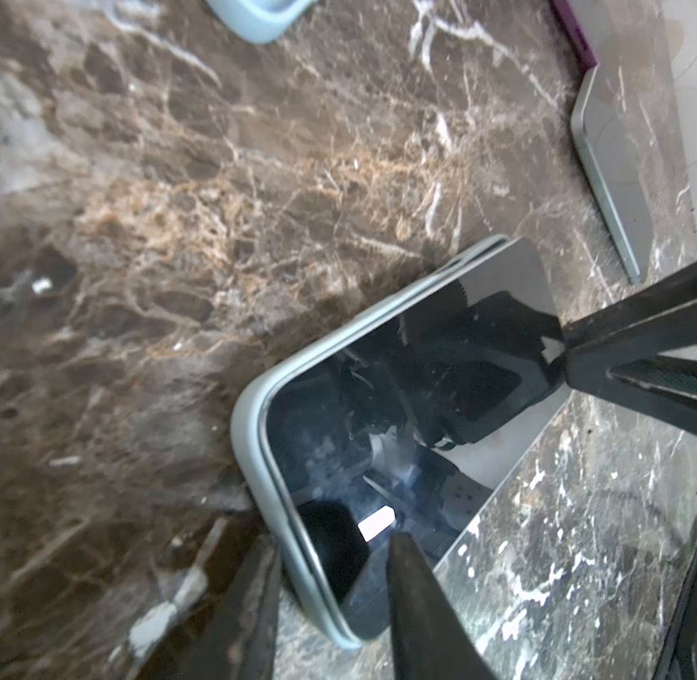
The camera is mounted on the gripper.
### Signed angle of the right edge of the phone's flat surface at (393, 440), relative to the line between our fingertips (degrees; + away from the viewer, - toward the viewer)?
33

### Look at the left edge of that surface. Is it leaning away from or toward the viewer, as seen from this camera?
toward

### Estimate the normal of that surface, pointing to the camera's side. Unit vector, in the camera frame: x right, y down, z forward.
[0.59, -0.11, -0.80]

